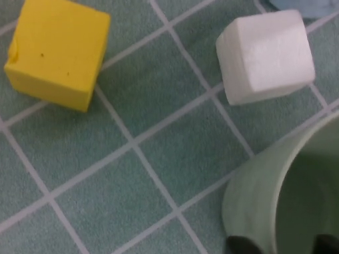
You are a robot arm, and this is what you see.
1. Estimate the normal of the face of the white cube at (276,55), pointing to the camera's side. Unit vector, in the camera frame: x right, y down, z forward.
[0.32, -0.16, -0.93]
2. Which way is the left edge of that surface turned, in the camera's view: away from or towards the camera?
towards
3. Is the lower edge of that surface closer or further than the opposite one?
closer
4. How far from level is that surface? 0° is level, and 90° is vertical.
8°
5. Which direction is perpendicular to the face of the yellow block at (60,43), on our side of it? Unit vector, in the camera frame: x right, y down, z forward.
[0.20, -0.23, -0.95]
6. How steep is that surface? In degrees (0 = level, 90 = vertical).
1°
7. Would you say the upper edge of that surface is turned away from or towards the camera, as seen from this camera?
away
